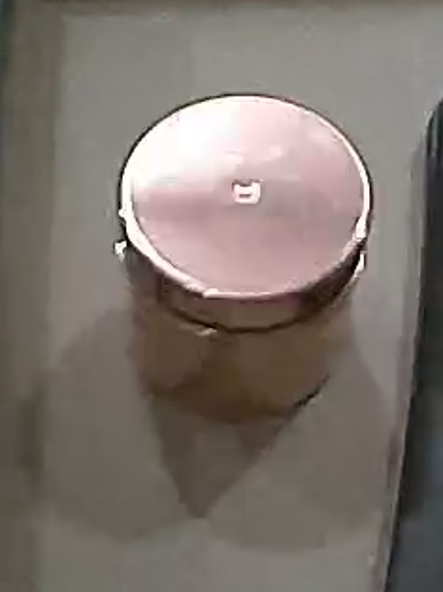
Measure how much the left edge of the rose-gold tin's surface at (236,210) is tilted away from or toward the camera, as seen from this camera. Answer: 4 degrees toward
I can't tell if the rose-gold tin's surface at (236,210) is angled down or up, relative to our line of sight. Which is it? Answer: Up
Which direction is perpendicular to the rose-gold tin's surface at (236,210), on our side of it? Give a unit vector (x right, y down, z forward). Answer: x=0.05, y=-0.42, z=-0.91
